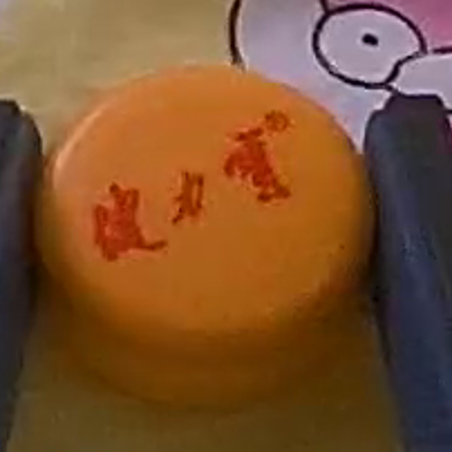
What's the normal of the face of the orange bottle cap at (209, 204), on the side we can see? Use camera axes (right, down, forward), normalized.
(0.01, -0.38, -0.92)
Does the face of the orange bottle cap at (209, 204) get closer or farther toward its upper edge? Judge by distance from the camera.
farther
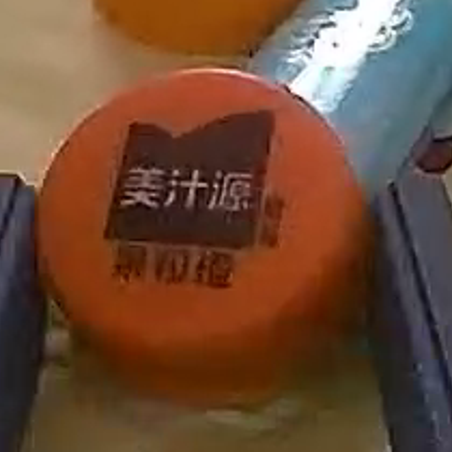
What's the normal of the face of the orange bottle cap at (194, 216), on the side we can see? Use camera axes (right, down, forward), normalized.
(-0.17, -0.41, -0.90)
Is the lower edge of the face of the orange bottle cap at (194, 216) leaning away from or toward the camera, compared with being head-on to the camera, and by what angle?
25° toward the camera
